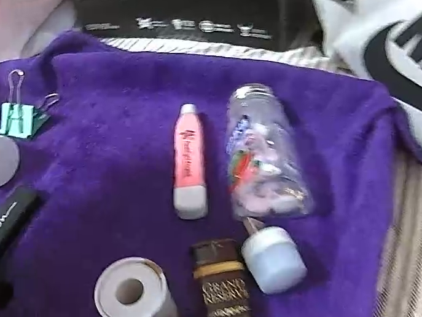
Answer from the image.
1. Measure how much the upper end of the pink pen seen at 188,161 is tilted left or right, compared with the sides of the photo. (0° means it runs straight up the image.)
0°
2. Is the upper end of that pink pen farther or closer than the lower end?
farther
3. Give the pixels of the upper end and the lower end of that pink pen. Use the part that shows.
188,104 and 189,219
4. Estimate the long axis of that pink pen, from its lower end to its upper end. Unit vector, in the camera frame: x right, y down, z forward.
[-0.04, -0.71, 0.71]
